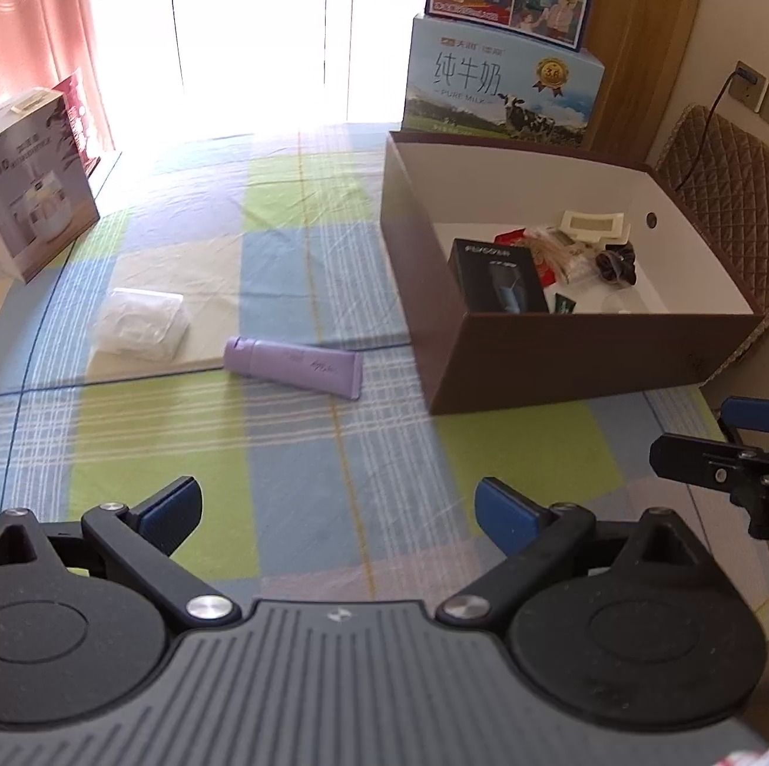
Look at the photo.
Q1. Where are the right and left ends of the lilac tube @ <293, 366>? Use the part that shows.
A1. <363, 379> and <223, 352>

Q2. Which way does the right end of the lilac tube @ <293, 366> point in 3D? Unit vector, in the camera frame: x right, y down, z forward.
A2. [0.96, 0.18, 0.23]

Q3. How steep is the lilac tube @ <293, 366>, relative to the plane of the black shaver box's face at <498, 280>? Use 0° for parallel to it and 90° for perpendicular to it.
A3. 11 degrees.

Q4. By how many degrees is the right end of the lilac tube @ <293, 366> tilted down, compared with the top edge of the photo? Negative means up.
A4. 11

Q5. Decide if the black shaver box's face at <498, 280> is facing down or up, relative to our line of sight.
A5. Up.

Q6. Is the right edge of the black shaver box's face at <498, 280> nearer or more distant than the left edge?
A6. More distant.

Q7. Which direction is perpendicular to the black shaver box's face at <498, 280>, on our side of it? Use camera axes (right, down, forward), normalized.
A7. [0.11, -0.54, -0.83]

